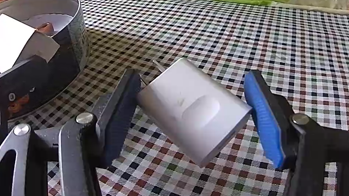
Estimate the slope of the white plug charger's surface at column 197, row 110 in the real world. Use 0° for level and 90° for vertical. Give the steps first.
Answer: Normal (right, down, forward): x=-0.20, y=-0.39, z=-0.90
Up: x=-0.07, y=-0.69, z=-0.72
Result: 21°
